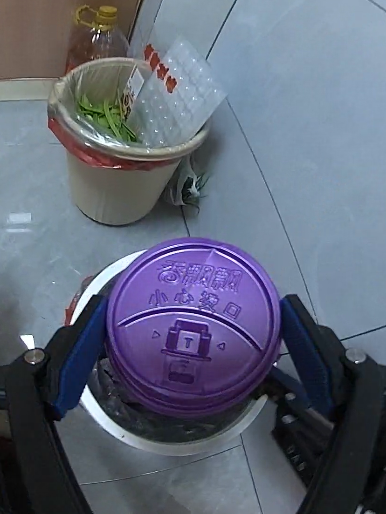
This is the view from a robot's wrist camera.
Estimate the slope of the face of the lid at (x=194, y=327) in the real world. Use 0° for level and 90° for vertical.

20°

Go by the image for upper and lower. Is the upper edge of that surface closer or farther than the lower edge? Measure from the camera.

farther

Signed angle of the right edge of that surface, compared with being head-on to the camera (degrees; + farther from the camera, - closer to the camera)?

1

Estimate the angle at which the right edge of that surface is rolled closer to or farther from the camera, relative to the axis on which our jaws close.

0°

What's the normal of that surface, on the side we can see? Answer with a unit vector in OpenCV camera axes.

(0.02, -0.43, -0.90)

